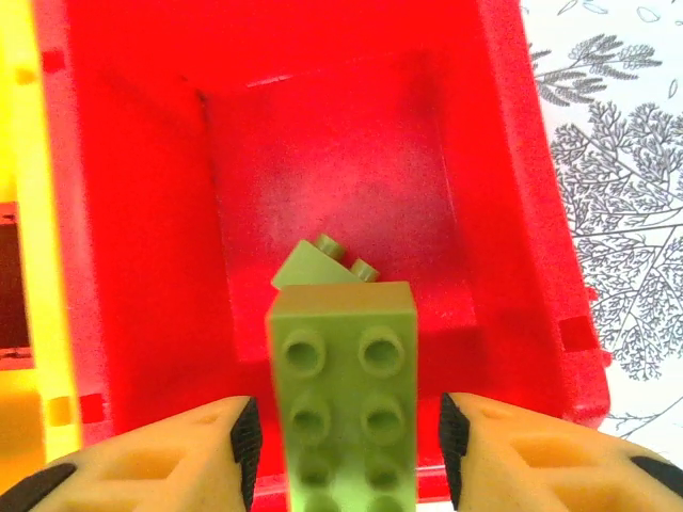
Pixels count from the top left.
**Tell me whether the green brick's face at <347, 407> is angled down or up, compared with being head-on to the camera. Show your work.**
Normal (right, down, forward): (-0.05, 0.23, -0.97)
Result: down

